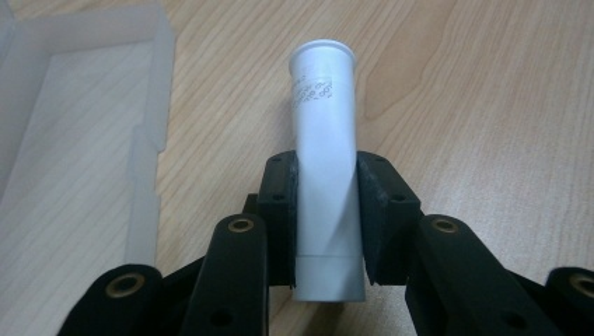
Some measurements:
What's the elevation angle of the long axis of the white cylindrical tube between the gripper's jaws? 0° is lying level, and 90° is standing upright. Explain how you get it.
Ends: upper (321, 40); lower (331, 301)
Axis, lower to upper (right, down, forward): (-0.01, -0.95, 0.30)
Up: (-0.06, -0.44, -0.90)
Result: 8 degrees
